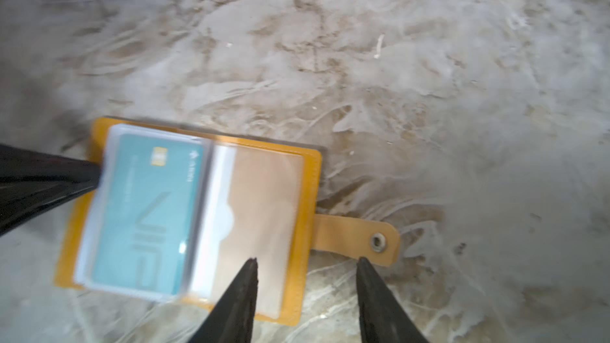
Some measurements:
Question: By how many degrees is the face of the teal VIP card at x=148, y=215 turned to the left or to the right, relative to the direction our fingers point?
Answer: Right by 7°

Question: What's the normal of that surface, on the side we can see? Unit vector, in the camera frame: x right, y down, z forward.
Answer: [0.10, 0.02, -0.99]

